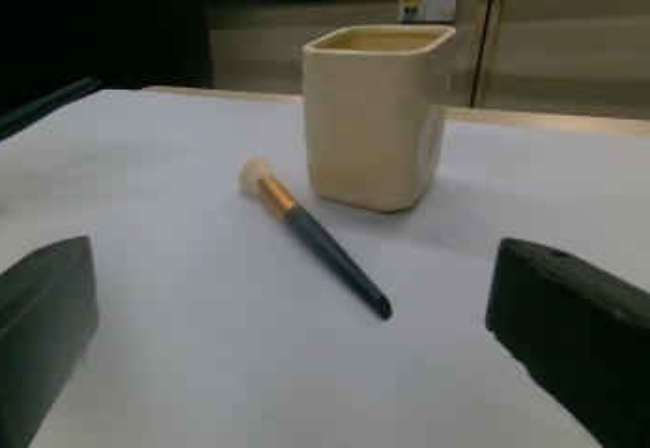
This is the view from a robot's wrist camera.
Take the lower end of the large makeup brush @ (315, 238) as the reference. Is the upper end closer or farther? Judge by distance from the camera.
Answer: farther
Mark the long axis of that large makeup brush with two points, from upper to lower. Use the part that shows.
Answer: (244, 166) and (391, 314)
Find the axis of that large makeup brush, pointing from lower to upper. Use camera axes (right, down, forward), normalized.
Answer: [-0.55, -0.52, 0.65]
